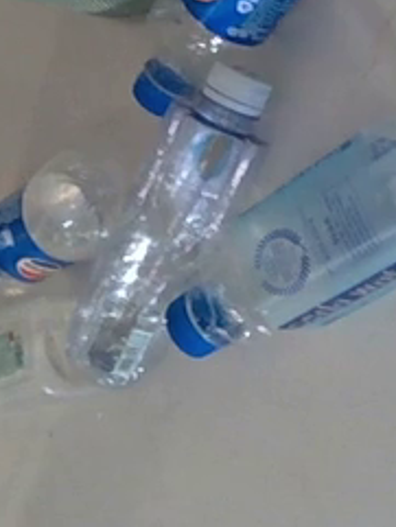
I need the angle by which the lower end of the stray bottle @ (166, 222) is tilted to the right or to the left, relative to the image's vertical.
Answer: 29° to the left
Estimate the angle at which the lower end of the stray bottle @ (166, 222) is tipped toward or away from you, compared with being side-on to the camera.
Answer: 15° away from me
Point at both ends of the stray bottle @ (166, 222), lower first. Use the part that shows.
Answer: (82, 373) and (248, 75)
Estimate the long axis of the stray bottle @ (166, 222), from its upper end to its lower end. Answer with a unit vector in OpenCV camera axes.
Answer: [-0.48, 0.83, 0.27]
